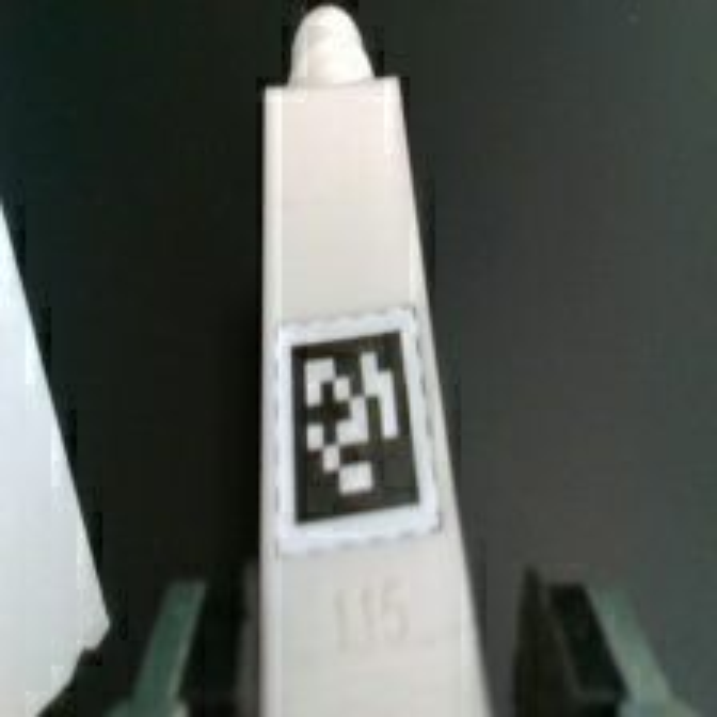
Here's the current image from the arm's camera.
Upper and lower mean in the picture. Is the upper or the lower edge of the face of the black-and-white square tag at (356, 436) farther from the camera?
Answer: upper
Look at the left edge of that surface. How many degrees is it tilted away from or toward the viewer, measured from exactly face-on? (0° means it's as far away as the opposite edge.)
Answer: 0°
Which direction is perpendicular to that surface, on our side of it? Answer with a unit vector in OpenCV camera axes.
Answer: x=0.00, y=-0.60, z=-0.80
